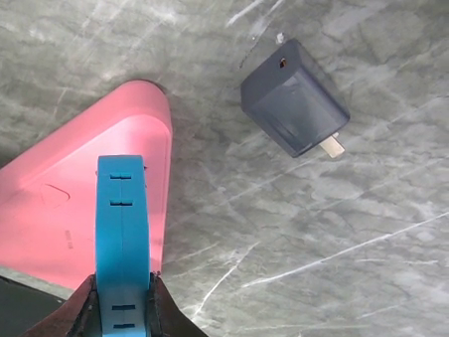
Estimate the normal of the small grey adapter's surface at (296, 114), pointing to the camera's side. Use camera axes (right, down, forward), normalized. (0.00, 0.59, -0.81)
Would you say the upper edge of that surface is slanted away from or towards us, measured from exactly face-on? towards us
